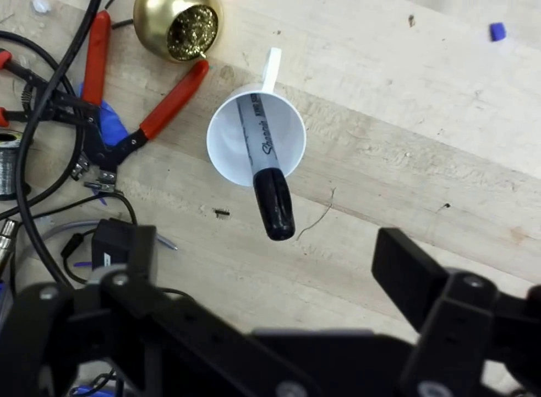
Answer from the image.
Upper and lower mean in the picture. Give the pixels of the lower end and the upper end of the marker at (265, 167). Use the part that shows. (282, 240) and (248, 94)
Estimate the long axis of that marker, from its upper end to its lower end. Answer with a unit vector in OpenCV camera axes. x=0.19, y=0.83, z=-0.53
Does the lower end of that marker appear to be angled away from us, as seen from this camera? no
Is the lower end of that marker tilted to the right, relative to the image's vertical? yes
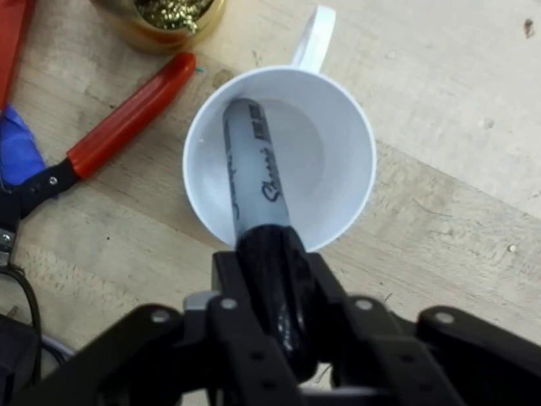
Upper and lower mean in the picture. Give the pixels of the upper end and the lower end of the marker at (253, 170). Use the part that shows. (240, 98) and (265, 240)
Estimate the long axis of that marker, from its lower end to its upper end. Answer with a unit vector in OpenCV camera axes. x=-0.15, y=-0.73, z=0.66
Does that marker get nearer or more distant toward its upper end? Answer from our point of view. more distant
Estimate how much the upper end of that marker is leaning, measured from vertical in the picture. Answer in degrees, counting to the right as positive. -10
